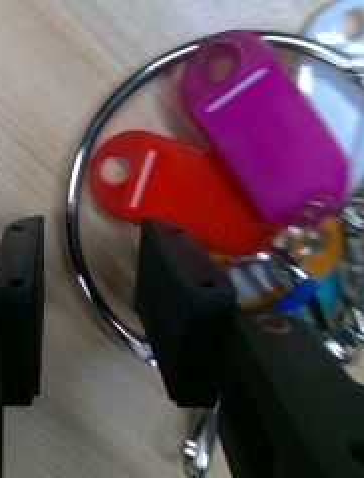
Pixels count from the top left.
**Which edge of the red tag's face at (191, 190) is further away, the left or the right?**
Right

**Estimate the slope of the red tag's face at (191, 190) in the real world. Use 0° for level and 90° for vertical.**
5°

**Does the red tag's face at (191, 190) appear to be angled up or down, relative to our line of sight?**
Down

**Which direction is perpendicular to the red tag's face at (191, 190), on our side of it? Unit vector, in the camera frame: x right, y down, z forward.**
[0.23, 0.24, -0.94]

